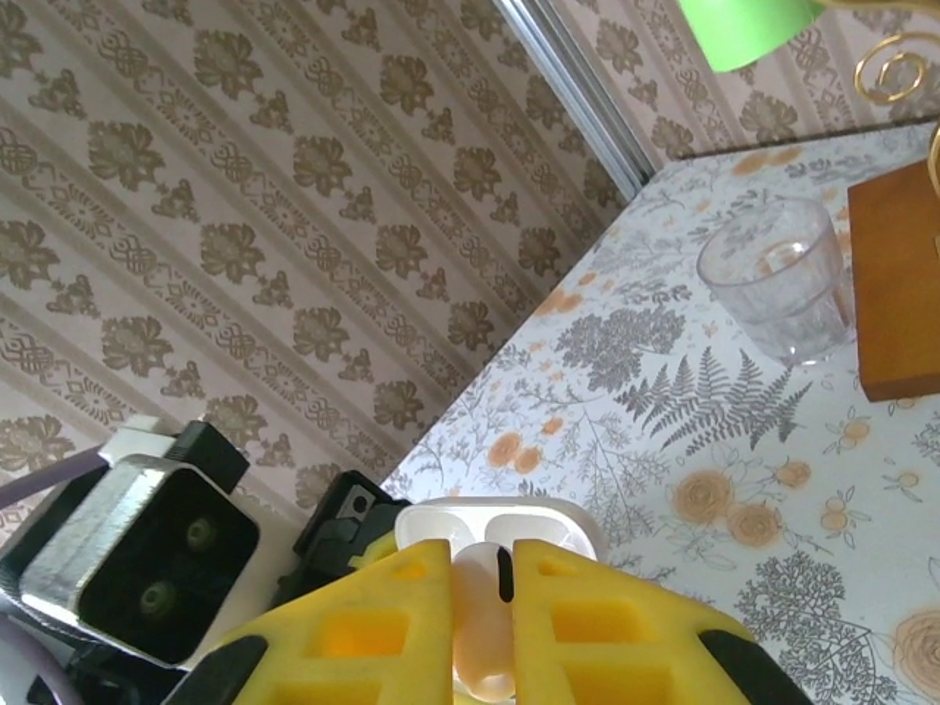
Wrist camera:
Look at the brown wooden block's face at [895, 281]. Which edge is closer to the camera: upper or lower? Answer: Lower
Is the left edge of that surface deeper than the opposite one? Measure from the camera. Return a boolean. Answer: True
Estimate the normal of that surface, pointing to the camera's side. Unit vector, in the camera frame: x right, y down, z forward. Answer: [-0.63, -0.65, -0.43]
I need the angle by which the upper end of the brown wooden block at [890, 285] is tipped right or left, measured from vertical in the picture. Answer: Left by 2°
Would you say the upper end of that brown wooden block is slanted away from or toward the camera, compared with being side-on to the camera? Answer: Away
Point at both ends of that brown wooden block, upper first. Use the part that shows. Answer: [886, 167] and [894, 400]
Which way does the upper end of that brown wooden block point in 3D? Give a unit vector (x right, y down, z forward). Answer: [0.39, -0.74, 0.55]
